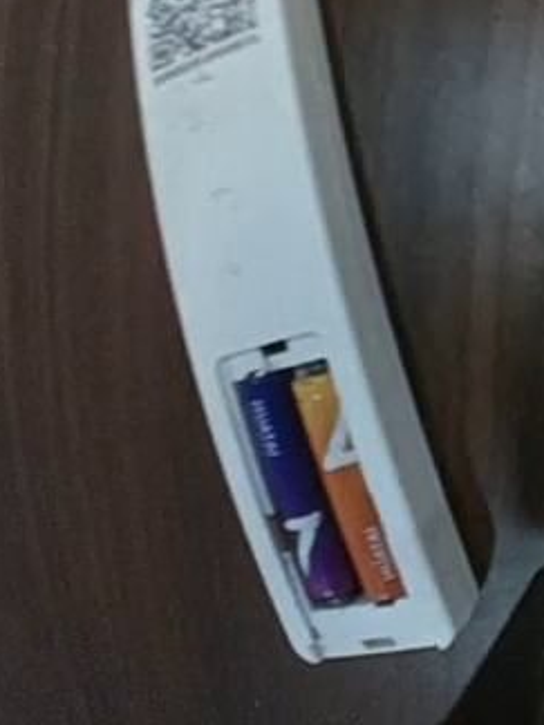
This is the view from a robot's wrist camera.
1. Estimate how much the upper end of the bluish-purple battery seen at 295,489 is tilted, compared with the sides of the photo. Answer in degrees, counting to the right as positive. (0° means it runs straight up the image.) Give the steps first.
Ends: upper 259,373; lower 339,602
Result: -19
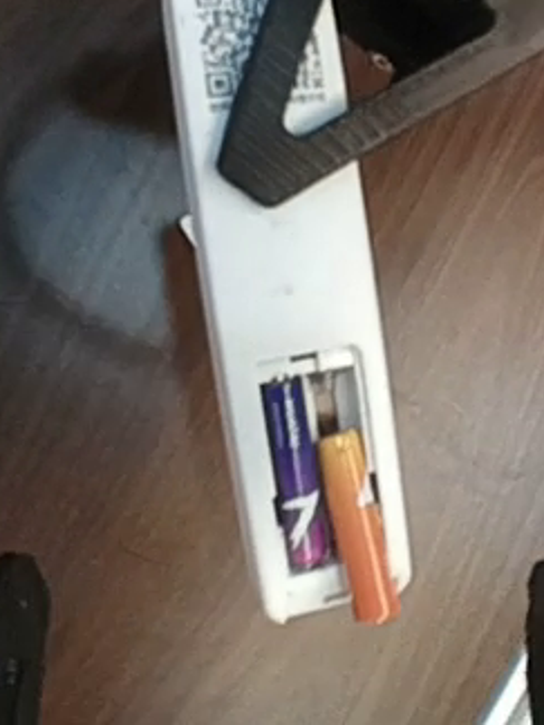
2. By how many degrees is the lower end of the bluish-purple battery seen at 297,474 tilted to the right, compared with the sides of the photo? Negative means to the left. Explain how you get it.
Ends: lower 311,568; upper 283,379
Result: 8
